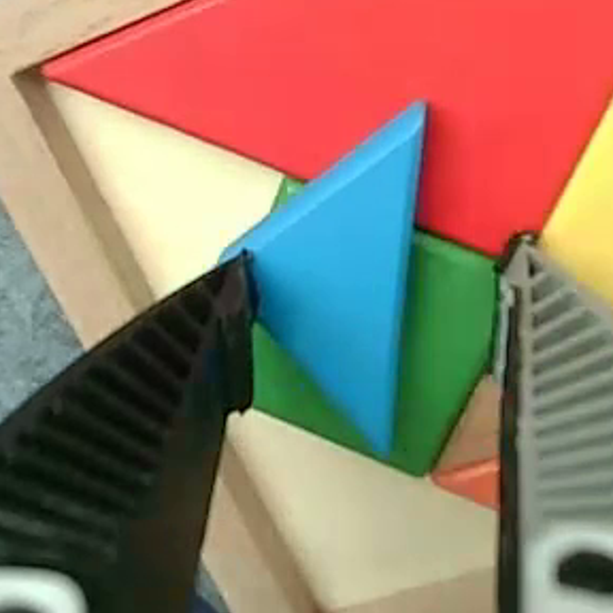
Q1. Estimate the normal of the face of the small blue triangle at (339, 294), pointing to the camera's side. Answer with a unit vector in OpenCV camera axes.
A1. x=-0.29, y=0.45, z=-0.84

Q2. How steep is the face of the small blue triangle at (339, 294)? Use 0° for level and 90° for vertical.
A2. 10°

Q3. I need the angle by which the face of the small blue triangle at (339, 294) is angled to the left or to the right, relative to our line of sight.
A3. 17° left

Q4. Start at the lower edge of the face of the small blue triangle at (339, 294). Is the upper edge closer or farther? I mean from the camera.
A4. closer

